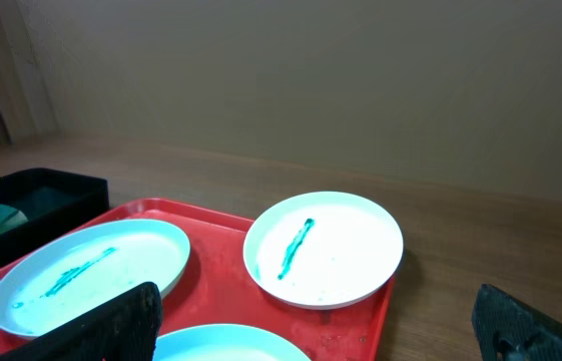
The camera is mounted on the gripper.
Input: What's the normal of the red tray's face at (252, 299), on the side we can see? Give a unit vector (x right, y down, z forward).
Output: [-0.04, -0.90, -0.42]
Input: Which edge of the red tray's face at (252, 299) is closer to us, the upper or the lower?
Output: the lower edge
